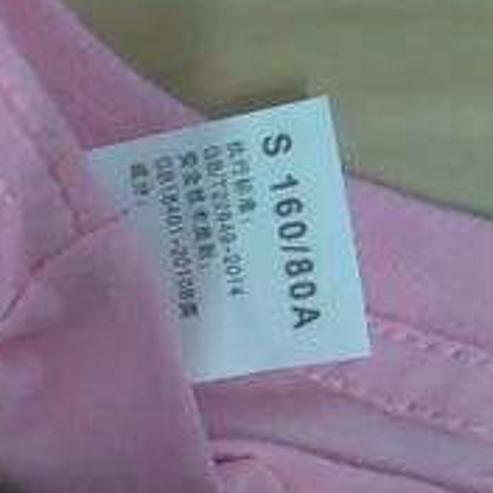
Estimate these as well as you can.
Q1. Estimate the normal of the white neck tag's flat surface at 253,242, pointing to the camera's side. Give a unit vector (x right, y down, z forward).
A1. x=0.25, y=0.02, z=-0.97

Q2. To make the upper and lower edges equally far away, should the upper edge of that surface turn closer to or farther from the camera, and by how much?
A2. turn it 1 degree farther from the camera

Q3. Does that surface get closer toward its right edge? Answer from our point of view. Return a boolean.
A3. false

